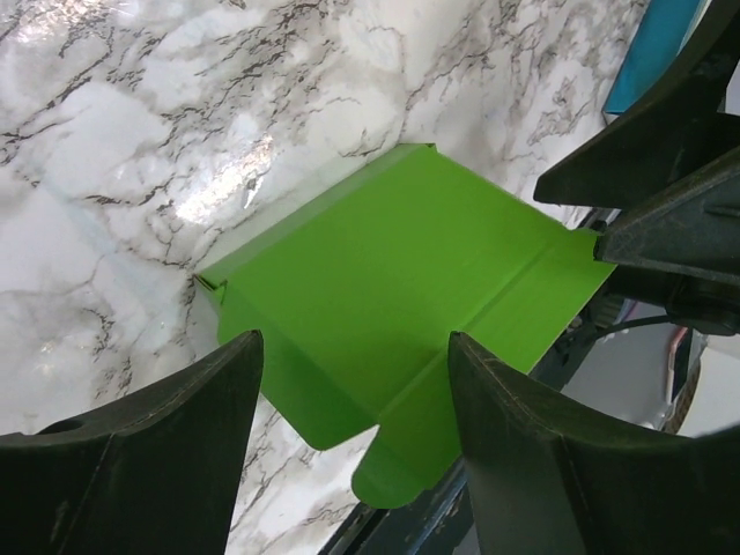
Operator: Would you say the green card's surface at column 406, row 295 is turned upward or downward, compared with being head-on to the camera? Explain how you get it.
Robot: Normal (right, down, forward): (0.05, -0.61, -0.79)
Result: upward
